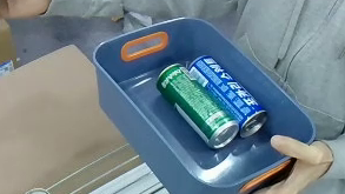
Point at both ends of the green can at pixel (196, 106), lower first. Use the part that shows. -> (229, 141) and (163, 70)
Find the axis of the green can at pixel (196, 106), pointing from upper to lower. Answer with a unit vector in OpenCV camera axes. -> [0.57, 0.63, -0.52]
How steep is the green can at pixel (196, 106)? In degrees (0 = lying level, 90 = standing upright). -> 2°
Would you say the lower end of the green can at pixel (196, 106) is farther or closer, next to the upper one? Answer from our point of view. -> Closer
